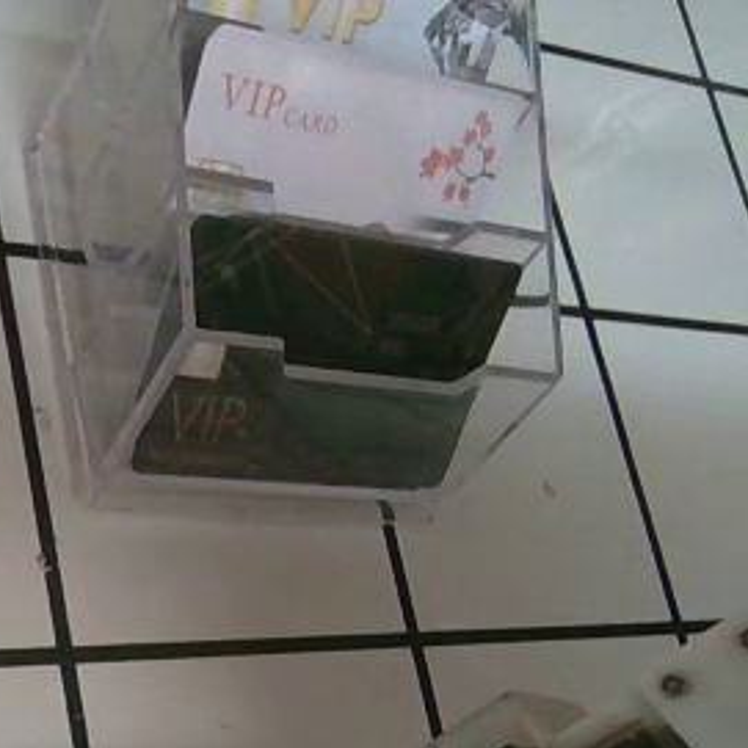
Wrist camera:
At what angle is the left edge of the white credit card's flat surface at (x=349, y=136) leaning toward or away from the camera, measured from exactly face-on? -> 39 degrees toward
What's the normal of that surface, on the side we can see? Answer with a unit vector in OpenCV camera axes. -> (0.65, 0.14, -0.75)
